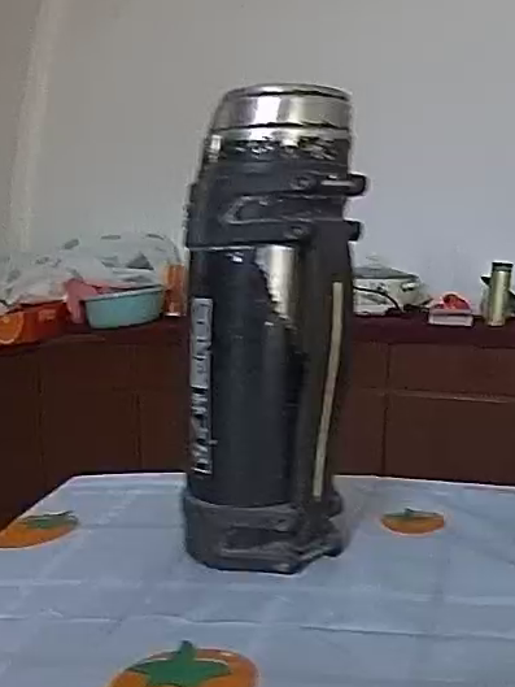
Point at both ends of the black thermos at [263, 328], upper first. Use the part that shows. [289, 85] and [266, 576]
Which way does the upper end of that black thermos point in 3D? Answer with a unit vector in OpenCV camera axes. [-0.02, -0.99, -0.11]
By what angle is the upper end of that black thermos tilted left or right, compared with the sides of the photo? Right by 3°
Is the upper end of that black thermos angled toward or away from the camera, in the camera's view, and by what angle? Toward by 6°
